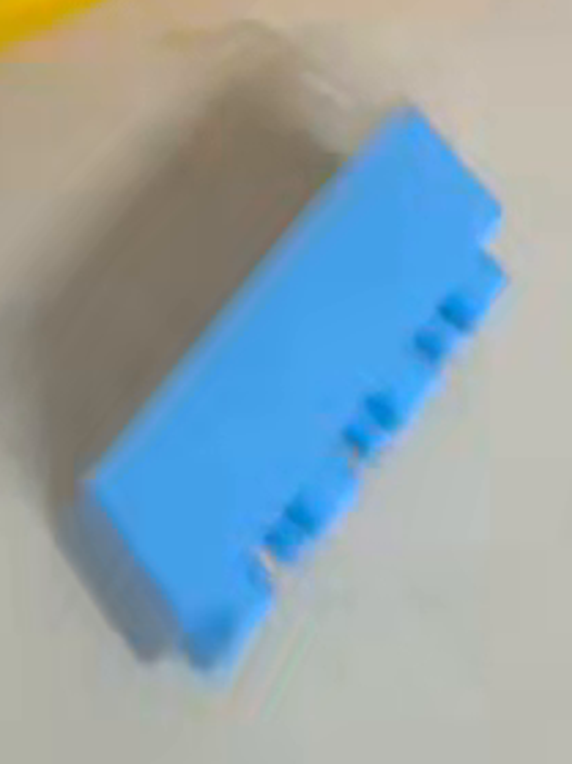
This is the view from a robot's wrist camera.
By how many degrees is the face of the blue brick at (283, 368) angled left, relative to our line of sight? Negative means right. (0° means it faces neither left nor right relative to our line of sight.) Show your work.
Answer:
Normal (right, down, forward): x=0.07, y=-0.28, z=-0.96
Result: -4
